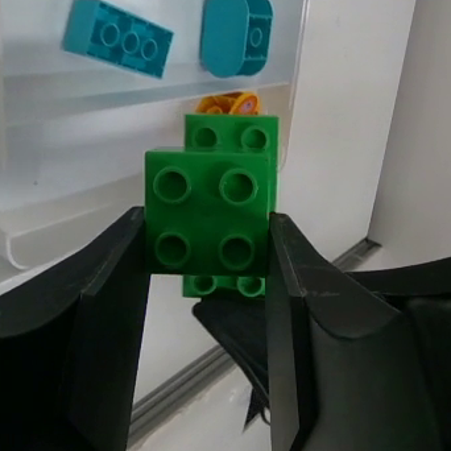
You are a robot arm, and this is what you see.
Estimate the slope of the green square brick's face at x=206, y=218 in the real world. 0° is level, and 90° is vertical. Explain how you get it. Normal (right, down, forward): (-0.12, 0.08, -0.99)
Up: (0.79, 0.34, -0.52)
Result: 63 degrees.
